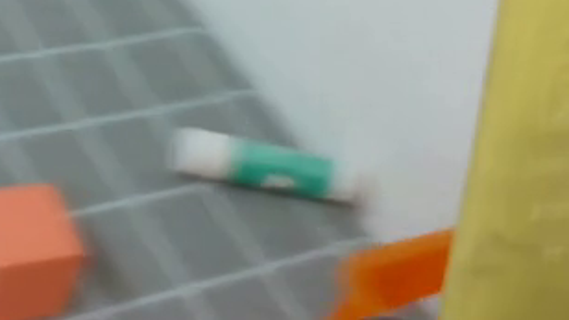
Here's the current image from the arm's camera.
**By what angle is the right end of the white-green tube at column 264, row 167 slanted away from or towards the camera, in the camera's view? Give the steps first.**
Ends: right column 360, row 187; left column 171, row 148
Axis, left to right (right, down, forward): (0.92, 0.19, 0.34)
Result: Away from the camera by 19°

